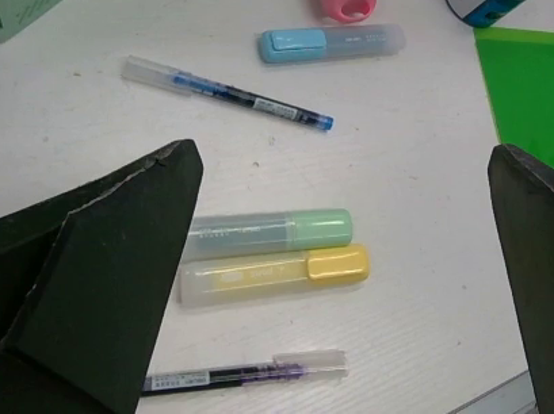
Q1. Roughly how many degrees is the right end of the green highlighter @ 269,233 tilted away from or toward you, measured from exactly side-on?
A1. away by 9°

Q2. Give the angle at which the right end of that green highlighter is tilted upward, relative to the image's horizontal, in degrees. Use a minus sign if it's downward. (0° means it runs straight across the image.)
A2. 4

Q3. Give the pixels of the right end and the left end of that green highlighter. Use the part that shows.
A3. 352,227 and 181,239

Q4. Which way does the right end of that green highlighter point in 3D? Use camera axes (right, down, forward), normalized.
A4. [0.98, -0.04, 0.17]

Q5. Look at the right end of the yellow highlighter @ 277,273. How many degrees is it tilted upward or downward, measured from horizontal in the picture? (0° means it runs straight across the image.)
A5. up by 7°

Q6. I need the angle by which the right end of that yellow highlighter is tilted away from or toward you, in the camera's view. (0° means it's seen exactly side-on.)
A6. away by 11°

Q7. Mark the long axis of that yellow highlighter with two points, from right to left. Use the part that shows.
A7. 368,262 and 180,285

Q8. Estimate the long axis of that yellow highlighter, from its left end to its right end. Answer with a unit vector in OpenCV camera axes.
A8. [0.98, -0.07, 0.20]

